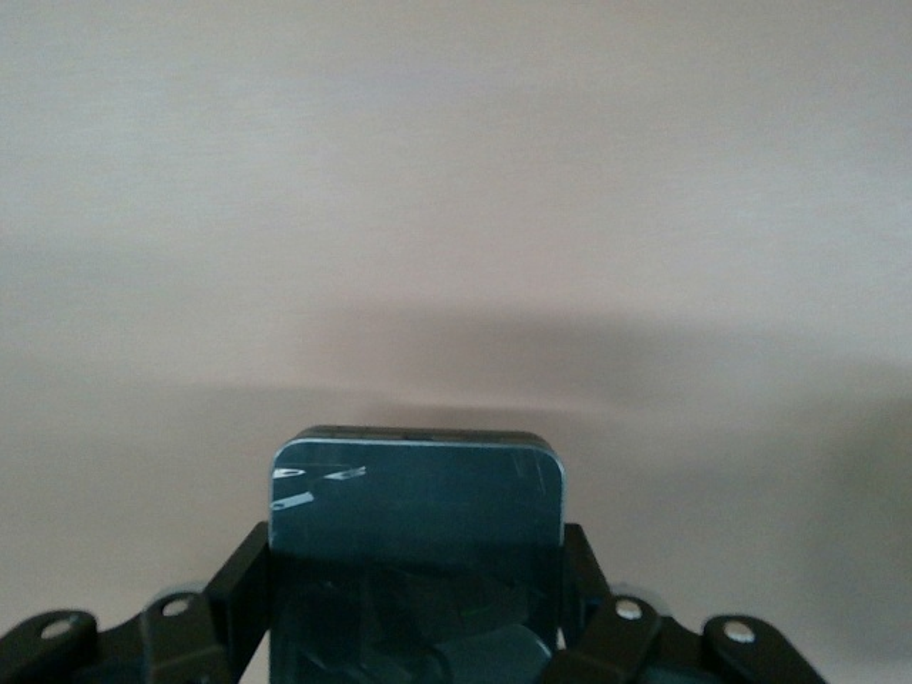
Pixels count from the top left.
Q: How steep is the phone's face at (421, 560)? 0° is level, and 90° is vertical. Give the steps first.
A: Normal (right, down, forward): (0.02, 0.02, -1.00)
Up: (0.05, 0.17, -0.99)
Result: 8°.
